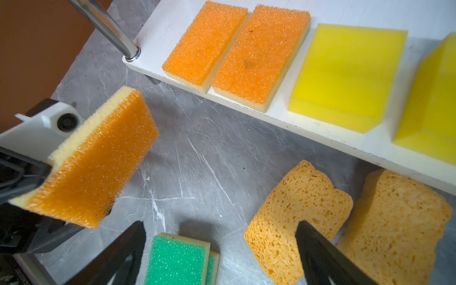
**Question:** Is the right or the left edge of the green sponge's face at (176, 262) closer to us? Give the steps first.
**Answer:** Normal (right, down, forward): [-0.22, -0.31, -0.93]
Result: right

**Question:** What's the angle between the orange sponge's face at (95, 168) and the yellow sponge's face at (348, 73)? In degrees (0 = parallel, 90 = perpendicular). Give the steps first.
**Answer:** Normal (right, down, forward): [0.94, 0.26, -0.22]
Other normal: [-0.24, -0.28, -0.93]
Result: 84 deg

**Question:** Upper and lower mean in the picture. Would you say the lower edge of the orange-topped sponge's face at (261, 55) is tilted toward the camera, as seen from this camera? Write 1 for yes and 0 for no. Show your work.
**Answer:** Normal (right, down, forward): [-0.25, -0.29, -0.92]
Result: 1

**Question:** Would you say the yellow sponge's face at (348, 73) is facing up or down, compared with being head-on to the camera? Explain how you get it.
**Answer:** Normal (right, down, forward): [-0.24, -0.28, -0.93]
Result: up

